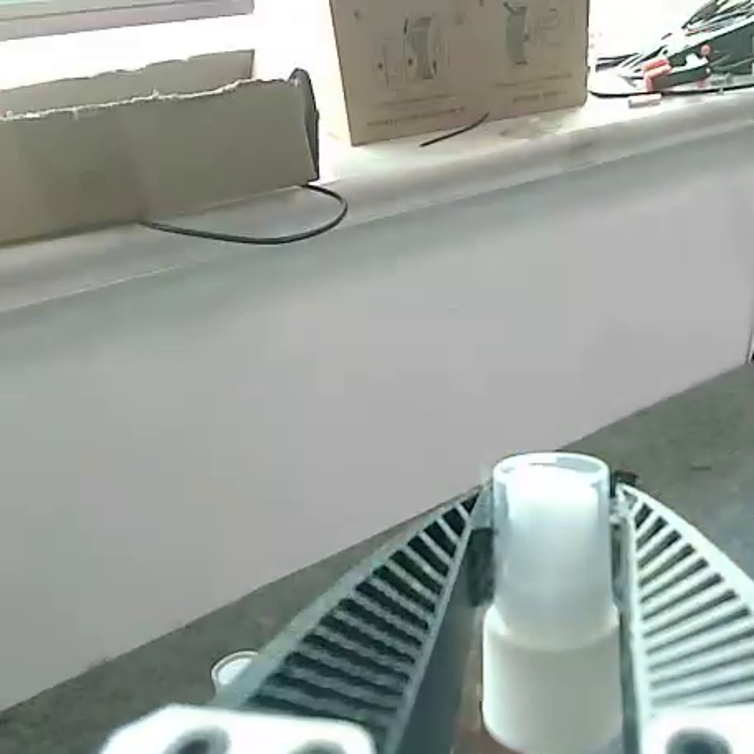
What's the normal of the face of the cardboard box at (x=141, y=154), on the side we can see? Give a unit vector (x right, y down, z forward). [0.28, 0.59, -0.76]
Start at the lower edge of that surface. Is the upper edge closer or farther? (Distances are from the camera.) Closer
